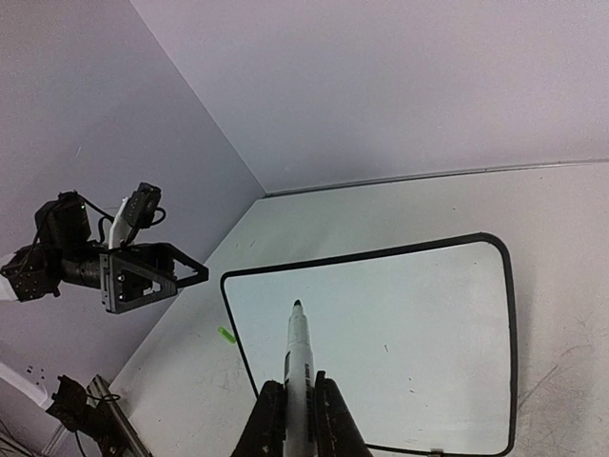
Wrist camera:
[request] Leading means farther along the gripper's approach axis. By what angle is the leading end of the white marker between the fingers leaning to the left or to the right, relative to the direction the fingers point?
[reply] 0°
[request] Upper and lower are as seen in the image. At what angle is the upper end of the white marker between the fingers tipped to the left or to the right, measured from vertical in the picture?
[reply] 0°
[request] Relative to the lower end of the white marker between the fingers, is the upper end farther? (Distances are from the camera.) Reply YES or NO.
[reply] YES
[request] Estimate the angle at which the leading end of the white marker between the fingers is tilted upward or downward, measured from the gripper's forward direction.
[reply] Down by 12°
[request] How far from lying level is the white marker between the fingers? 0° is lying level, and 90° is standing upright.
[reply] 17°
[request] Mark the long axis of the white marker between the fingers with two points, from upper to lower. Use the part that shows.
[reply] (x=298, y=300) and (x=298, y=456)
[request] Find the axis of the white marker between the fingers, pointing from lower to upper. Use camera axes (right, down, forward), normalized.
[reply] [-0.02, -0.25, 0.97]
